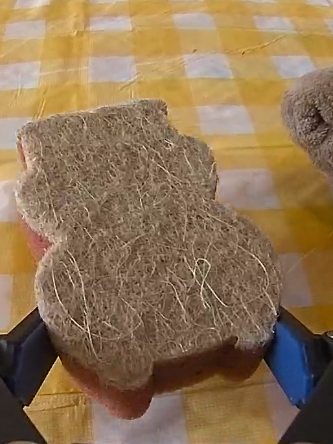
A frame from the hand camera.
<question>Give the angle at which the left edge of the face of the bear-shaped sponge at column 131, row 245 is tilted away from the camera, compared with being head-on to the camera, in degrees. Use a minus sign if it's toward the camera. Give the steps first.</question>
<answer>Normal (right, down, forward): x=0.06, y=-0.61, z=-0.79
Result: 0</answer>
